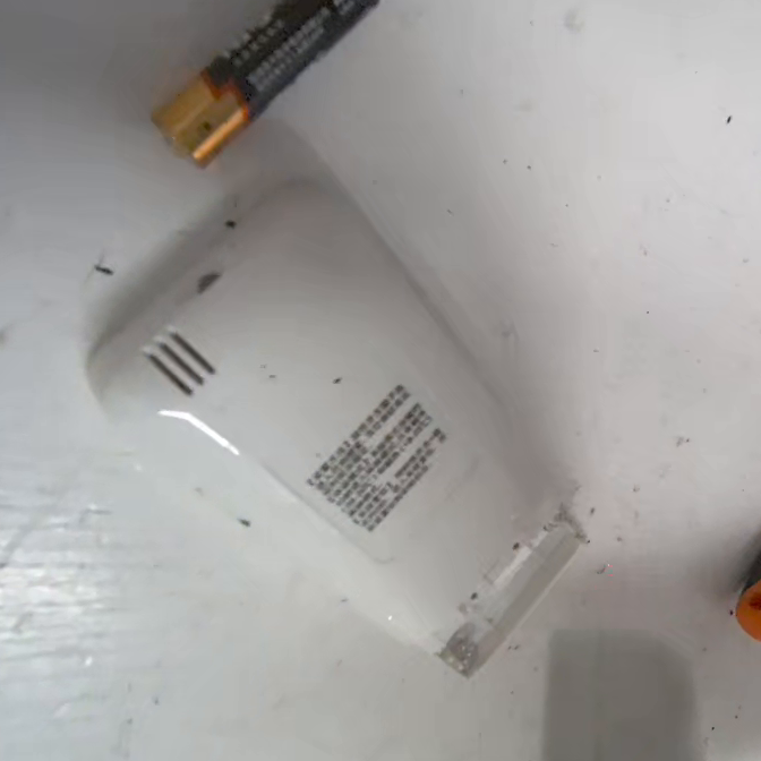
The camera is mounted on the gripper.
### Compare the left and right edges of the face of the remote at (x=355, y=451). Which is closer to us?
Left

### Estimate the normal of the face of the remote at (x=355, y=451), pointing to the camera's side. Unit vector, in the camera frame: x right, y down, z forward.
x=0.45, y=0.35, z=-0.82

